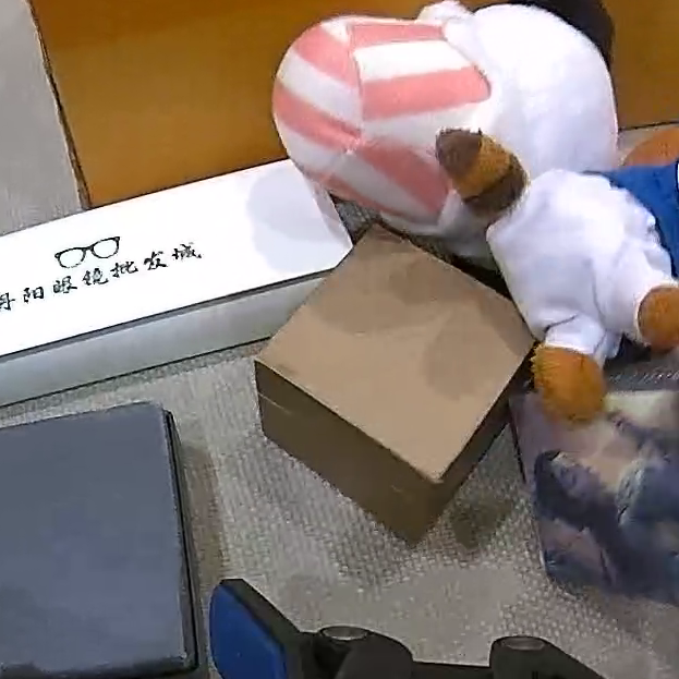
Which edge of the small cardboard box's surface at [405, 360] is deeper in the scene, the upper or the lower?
upper
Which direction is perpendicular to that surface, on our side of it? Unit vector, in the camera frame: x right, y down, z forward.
(0.01, -0.52, -0.85)
